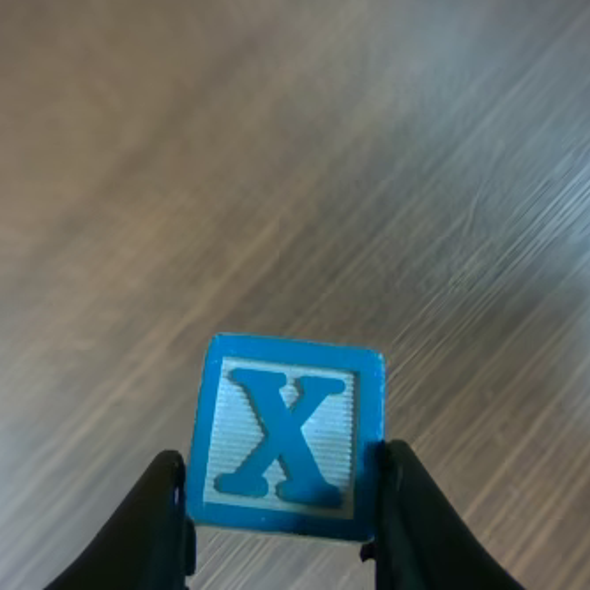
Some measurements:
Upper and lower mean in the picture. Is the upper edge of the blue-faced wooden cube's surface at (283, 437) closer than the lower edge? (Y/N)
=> N
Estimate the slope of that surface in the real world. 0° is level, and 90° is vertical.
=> 30°.
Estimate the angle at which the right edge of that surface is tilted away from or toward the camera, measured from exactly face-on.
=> 2° toward.
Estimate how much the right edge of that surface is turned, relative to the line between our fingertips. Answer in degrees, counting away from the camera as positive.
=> -2
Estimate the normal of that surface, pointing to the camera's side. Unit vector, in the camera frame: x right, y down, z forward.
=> (-0.01, -0.38, -0.93)
